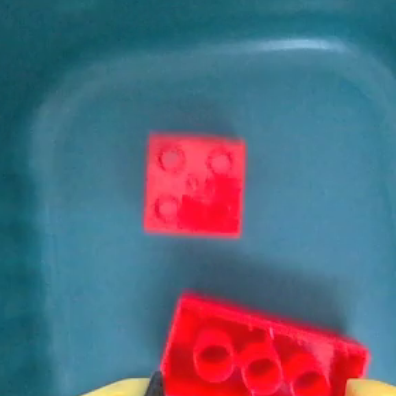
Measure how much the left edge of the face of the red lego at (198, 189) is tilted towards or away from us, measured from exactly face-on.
0°
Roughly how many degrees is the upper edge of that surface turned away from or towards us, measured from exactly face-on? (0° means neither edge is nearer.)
4° towards
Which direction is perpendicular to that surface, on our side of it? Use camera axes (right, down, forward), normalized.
(0.00, 0.08, -1.00)
